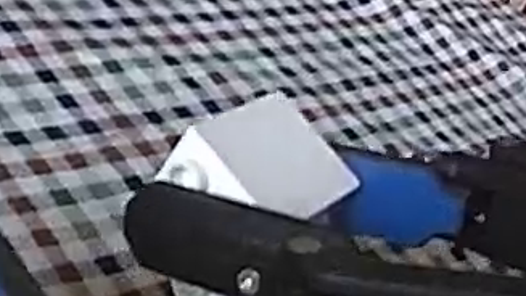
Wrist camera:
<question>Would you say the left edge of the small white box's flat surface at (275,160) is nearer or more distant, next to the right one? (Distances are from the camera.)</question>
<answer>Nearer.</answer>
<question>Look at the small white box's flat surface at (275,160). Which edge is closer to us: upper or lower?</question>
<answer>The lower edge.</answer>
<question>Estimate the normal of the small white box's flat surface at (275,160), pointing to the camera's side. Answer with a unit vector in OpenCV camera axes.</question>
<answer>x=0.52, y=-0.65, z=-0.56</answer>
